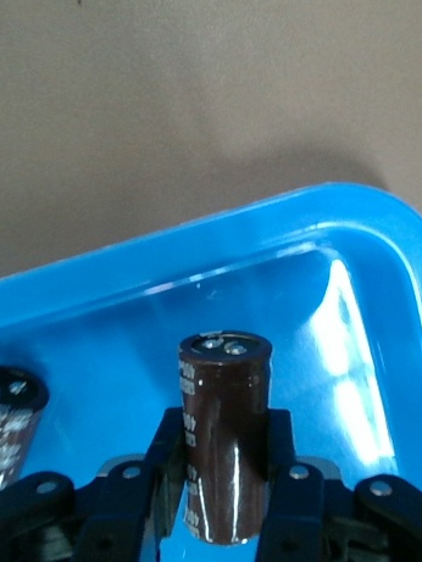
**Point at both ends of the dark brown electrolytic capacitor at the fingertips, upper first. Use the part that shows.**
(225, 331) and (223, 544)

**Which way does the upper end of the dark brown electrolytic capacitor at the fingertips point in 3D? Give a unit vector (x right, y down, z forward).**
[0.00, -0.99, -0.15]

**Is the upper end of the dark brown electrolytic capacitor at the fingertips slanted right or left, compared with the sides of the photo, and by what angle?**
0 deg

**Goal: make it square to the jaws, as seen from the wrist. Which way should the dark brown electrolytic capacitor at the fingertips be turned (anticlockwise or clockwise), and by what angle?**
Turn it 2 deg anticlockwise

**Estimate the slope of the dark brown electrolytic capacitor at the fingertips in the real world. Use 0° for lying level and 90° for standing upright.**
5 deg

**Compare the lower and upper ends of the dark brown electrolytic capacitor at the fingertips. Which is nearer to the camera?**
Upper

